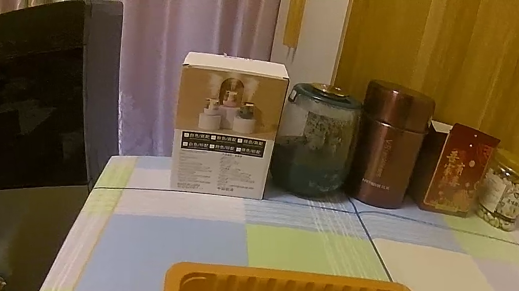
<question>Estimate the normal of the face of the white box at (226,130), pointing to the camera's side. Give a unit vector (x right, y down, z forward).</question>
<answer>x=0.06, y=0.34, z=-0.94</answer>
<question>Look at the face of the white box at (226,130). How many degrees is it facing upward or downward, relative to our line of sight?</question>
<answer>down by 18°</answer>
